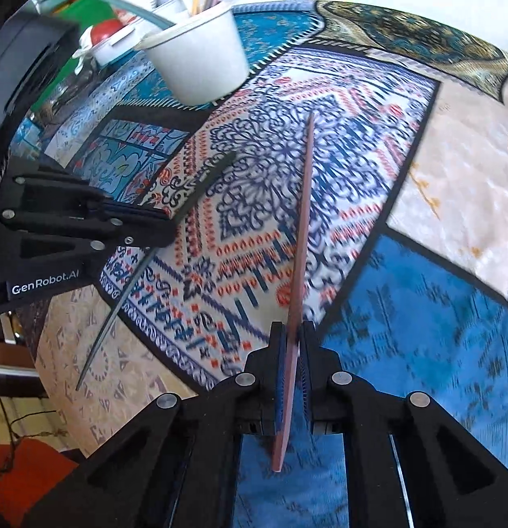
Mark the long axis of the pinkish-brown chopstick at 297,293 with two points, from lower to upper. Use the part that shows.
279,472 and 312,113

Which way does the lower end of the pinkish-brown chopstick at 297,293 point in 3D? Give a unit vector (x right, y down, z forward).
[-0.13, 0.96, -0.26]

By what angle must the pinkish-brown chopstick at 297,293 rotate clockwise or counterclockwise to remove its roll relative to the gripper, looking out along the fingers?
Turn it CCW by 6 degrees

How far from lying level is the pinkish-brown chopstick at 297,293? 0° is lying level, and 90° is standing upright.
0 degrees

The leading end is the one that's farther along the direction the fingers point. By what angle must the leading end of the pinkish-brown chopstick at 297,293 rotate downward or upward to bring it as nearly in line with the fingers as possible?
Turn it down by 60 degrees

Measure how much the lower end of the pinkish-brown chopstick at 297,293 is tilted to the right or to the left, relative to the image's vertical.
Left by 5 degrees

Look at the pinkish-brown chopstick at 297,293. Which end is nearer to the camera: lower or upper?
Lower

